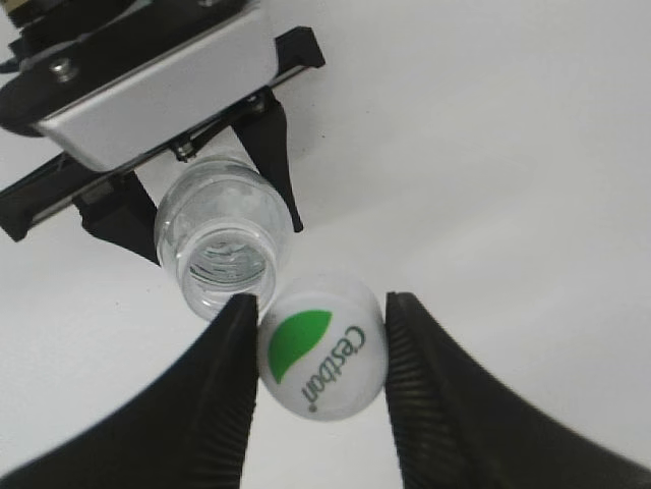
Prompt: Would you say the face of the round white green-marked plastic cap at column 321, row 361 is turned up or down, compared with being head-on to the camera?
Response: down

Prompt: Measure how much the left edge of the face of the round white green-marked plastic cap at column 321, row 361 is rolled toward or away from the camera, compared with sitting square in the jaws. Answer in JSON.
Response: {"direction": "away", "degrees": 4}

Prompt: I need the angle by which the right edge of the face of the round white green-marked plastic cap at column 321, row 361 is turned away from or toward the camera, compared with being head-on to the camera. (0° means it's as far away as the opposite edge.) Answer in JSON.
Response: {"direction": "toward", "degrees": 3}

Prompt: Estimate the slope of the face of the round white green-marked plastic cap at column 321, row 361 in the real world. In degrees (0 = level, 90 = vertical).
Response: 12°

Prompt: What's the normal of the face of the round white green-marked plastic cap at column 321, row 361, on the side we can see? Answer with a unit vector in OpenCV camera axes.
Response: [-0.04, 0.16, -0.99]

